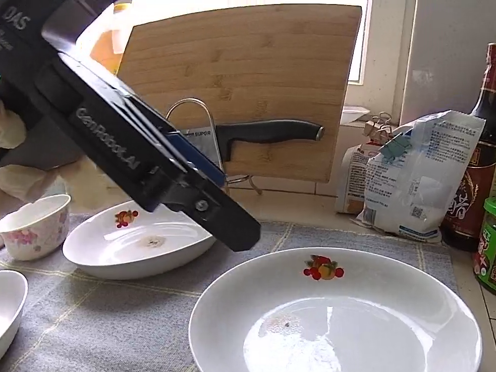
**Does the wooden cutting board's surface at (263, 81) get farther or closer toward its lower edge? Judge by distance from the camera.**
closer

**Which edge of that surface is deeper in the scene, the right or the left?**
left

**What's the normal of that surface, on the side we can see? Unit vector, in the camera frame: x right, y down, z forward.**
(-0.37, -0.13, -0.92)

